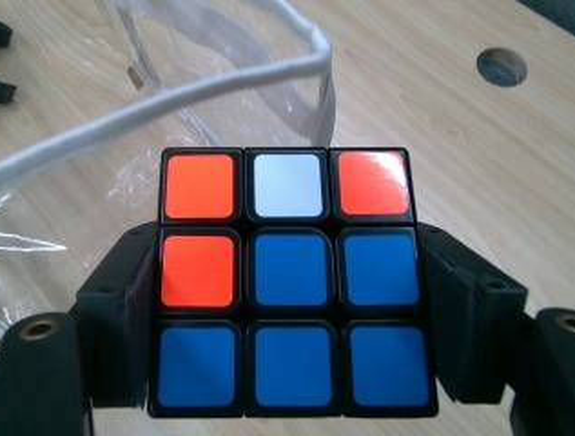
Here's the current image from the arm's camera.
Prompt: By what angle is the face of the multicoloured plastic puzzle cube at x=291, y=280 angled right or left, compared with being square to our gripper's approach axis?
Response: left by 2 degrees

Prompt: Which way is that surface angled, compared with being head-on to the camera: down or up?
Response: up

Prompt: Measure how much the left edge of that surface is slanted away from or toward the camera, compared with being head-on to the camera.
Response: toward by 5 degrees

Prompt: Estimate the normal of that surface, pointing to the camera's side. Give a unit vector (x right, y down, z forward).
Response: (0.08, -0.32, -0.95)

